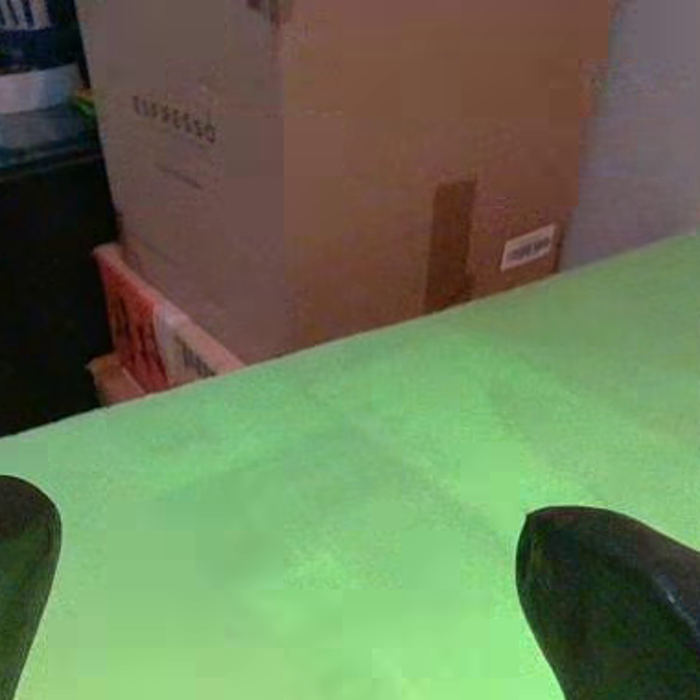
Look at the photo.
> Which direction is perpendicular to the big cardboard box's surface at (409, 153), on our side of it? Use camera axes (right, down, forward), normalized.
[0.60, 0.42, -0.68]
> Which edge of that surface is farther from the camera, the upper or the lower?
the lower edge
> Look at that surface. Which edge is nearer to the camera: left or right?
the left edge
